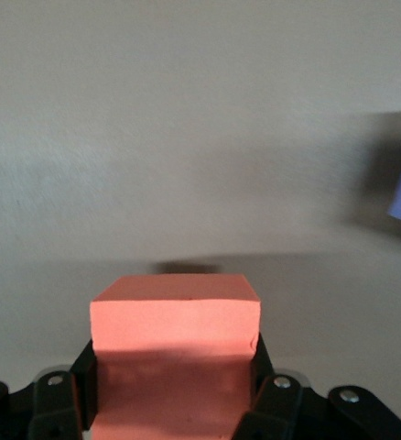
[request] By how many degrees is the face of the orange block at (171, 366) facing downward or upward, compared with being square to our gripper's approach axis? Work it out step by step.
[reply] Normal (right, down, forward): x=-0.01, y=0.06, z=-1.00
Fingers: x=0.00, y=-0.08, z=1.00
Result: 1° upward.
